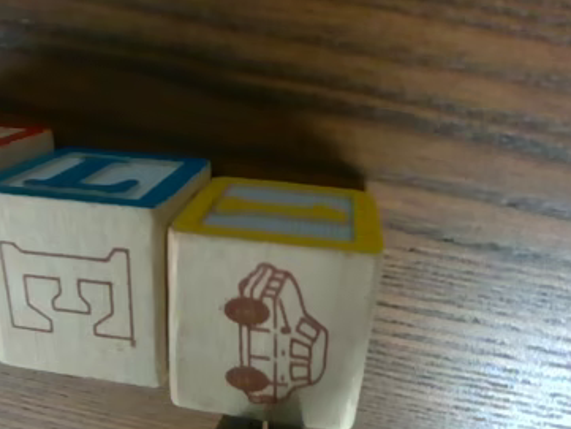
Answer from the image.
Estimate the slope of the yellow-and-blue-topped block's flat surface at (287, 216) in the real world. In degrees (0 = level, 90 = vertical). 89°
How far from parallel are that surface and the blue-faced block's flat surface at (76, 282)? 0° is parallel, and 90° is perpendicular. 87°
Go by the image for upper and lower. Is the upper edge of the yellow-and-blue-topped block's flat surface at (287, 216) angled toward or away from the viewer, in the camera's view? Away
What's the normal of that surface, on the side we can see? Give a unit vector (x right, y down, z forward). [0.08, -0.93, -0.35]
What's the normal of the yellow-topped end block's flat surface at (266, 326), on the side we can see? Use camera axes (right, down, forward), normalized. [-0.09, 0.29, -0.95]
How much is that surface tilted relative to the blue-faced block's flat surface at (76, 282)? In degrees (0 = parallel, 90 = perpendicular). 0°
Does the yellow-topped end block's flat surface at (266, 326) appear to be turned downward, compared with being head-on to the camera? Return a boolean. True
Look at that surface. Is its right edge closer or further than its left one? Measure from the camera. Closer
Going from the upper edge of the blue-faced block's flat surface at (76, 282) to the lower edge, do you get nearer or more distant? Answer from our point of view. More distant
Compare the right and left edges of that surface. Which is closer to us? The right edge
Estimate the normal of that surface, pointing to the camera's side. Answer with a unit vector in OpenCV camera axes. [-0.09, 0.29, -0.95]
